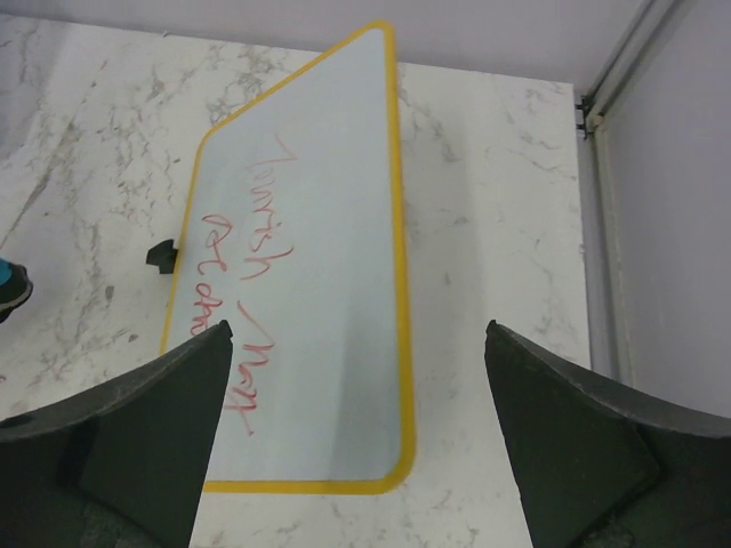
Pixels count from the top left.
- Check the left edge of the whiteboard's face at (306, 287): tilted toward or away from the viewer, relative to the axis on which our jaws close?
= away
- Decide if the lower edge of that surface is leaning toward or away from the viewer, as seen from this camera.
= toward
